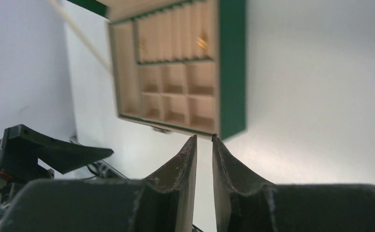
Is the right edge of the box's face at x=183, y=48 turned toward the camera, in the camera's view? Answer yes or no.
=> yes
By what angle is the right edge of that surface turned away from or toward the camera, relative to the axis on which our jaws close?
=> toward the camera by 38°
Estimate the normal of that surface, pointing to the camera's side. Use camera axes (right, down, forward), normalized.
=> (-0.68, 0.23, -0.69)
